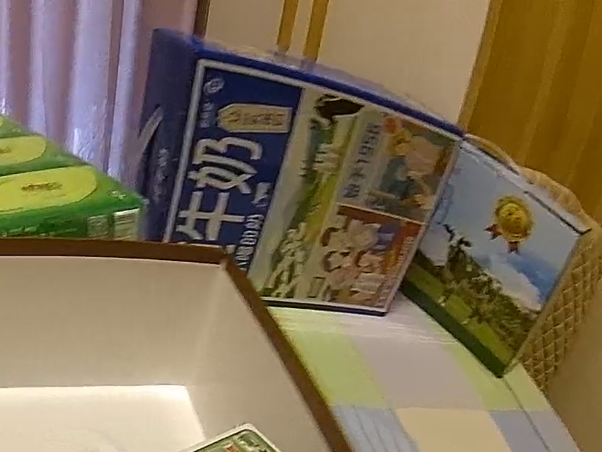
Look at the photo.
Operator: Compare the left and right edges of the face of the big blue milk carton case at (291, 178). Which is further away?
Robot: Right.
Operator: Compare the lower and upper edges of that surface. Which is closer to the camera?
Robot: Upper.
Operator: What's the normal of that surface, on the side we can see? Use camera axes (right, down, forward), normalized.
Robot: x=0.45, y=0.50, z=-0.74
